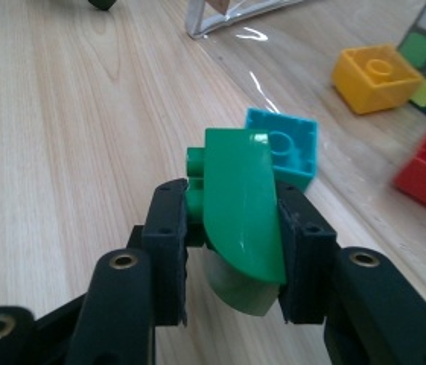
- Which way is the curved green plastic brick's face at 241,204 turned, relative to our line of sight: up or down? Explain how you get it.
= Normal (right, down, forward): (0.09, -0.48, -0.87)
Result: up
